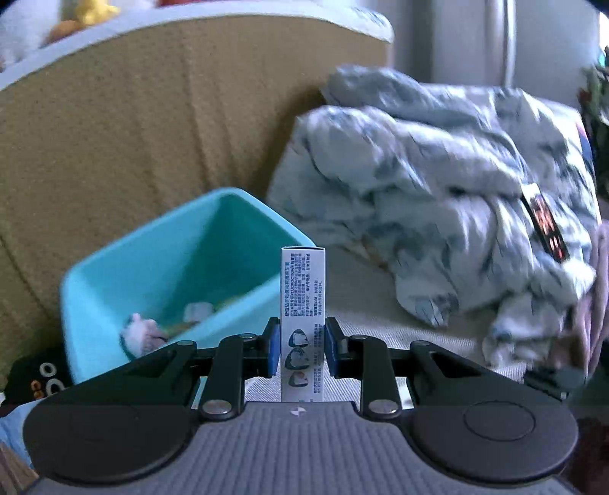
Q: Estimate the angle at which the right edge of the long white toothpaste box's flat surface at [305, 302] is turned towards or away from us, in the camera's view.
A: 6° away from us
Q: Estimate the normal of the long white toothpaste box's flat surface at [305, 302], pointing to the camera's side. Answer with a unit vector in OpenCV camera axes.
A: x=0.09, y=-0.05, z=-0.99
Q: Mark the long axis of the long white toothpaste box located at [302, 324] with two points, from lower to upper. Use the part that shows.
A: [302, 402] and [302, 246]
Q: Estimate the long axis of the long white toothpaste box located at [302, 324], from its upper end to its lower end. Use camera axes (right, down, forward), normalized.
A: x=0.00, y=1.00, z=0.00
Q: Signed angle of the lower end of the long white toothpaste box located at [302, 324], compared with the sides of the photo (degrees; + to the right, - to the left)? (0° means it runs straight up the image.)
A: 0
